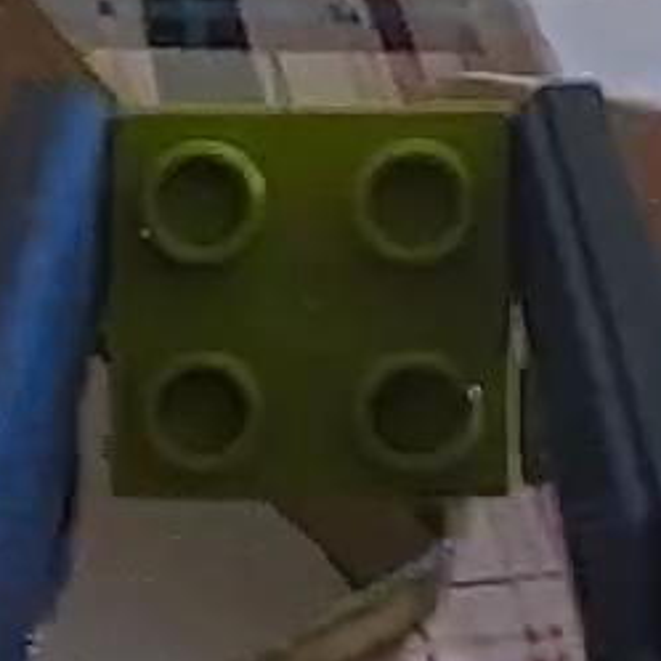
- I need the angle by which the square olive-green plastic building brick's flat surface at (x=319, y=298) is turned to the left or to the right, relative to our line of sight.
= left by 1 deg
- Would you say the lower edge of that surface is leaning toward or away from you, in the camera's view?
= away
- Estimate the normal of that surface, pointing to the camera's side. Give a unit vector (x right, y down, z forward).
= [-0.01, 0.21, -0.98]
